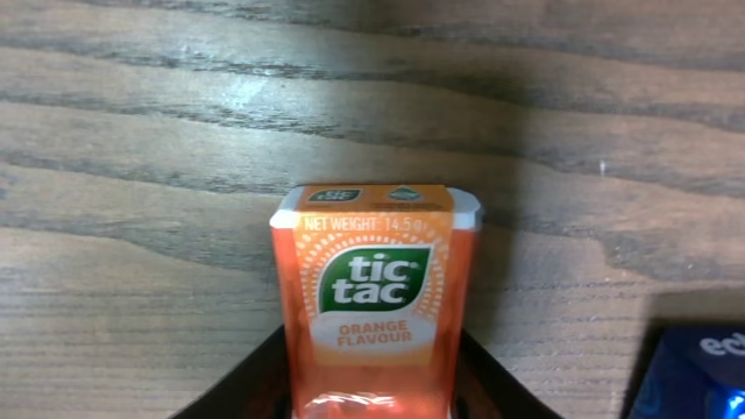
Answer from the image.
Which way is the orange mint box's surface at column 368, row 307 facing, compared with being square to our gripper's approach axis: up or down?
Up
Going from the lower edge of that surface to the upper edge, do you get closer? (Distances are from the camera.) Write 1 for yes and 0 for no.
1
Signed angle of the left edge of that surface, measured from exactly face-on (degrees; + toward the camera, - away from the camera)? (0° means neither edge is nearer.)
0
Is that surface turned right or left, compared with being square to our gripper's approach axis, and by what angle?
Right by 3 degrees
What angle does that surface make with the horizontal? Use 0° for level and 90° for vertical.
4 degrees
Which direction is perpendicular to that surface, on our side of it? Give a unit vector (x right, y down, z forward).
[0.01, 0.28, -0.96]
